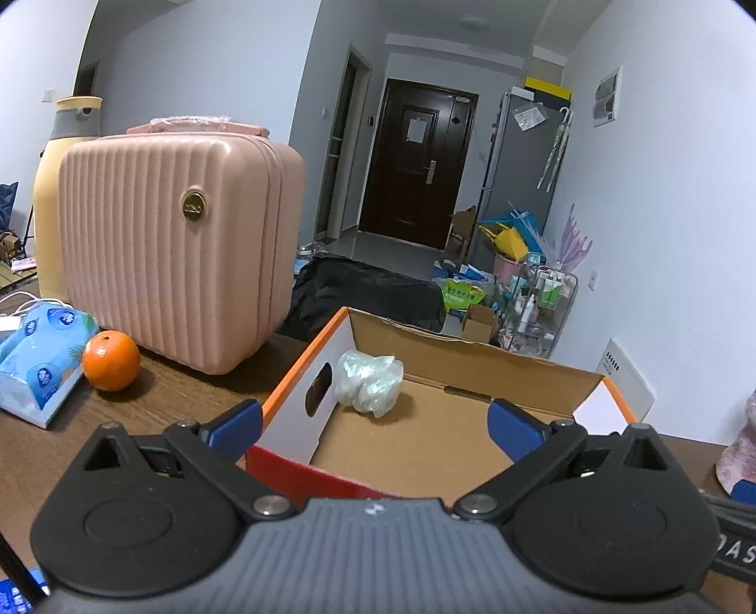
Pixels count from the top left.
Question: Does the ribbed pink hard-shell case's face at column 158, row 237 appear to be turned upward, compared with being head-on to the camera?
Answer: No

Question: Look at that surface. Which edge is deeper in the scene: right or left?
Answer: The left edge

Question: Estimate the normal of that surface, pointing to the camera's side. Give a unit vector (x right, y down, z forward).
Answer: (-0.18, 0.35, -0.92)

